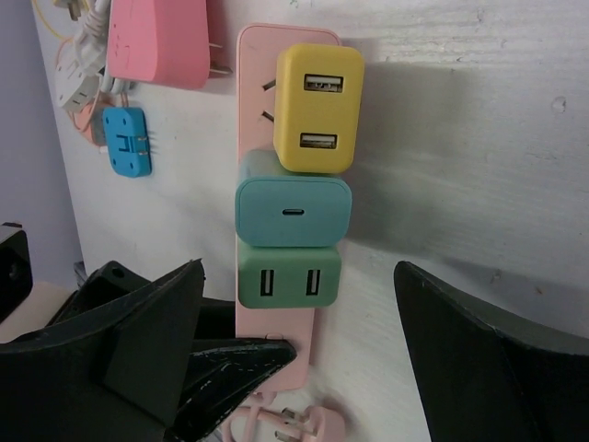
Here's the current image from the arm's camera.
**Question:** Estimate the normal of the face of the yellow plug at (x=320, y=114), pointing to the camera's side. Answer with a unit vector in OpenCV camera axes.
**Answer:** (0.07, 0.36, -0.93)

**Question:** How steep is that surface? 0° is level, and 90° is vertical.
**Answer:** 49°

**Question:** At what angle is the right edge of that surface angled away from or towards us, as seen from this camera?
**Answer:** away by 8°

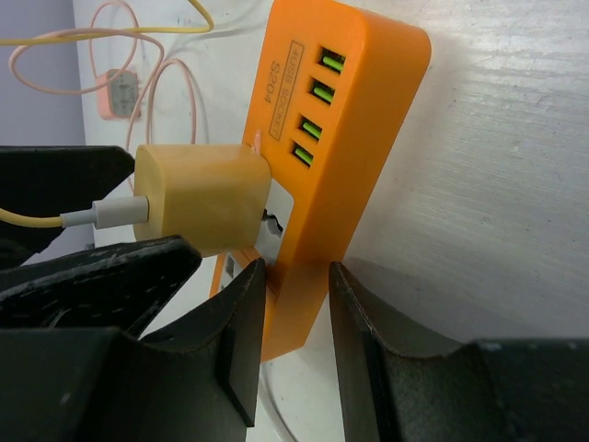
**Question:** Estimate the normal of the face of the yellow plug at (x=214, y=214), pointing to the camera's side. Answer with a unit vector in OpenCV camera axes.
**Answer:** (0.60, 0.44, -0.67)

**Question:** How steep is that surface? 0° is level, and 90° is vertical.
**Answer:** 90°

